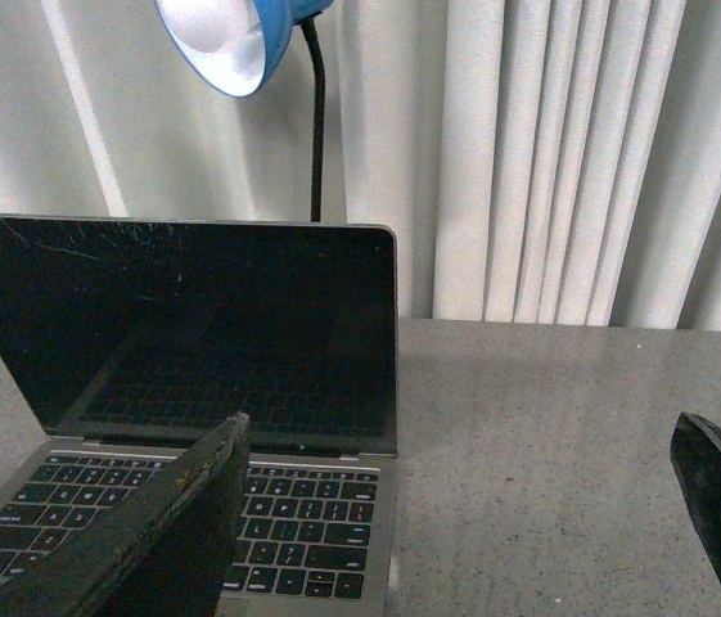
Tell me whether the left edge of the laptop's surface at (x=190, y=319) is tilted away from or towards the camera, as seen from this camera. away
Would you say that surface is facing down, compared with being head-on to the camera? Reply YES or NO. YES
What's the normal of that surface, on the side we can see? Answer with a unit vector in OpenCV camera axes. [-0.13, 0.60, -0.79]
